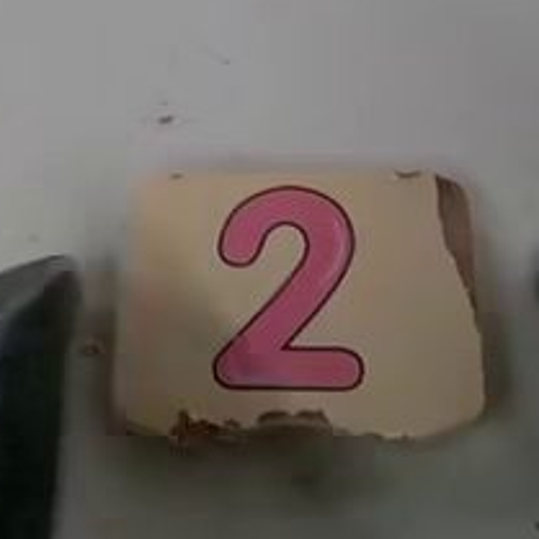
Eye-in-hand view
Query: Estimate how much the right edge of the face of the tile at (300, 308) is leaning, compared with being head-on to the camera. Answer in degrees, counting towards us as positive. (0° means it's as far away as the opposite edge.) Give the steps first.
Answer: Normal (right, down, forward): x=0.02, y=-0.39, z=-0.92
Result: -3
